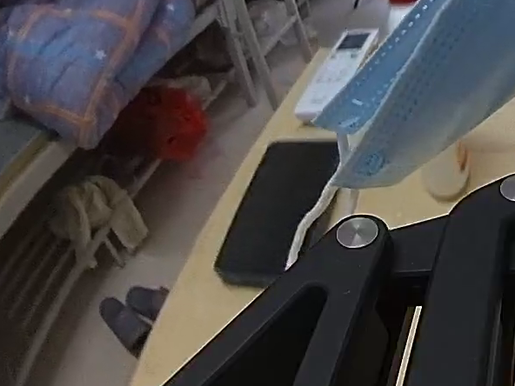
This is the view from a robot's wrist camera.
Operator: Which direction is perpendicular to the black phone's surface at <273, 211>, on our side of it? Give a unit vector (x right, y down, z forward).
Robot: (-0.34, -0.75, -0.57)
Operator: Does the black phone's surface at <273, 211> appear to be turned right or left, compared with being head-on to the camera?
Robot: Left
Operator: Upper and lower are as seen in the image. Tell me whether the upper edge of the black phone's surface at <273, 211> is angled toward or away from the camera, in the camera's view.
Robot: Away from the camera
